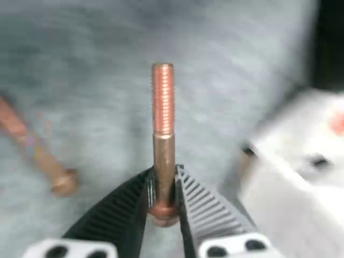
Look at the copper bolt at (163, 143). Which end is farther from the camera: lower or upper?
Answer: the lower end
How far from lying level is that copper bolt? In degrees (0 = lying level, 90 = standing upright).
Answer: 10 degrees
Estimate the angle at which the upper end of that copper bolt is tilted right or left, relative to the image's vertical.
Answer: 1 degree left
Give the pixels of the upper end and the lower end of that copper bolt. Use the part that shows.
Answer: (162, 63) and (165, 226)
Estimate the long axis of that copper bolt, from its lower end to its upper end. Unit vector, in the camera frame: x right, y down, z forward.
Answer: [-0.01, -0.95, -0.30]
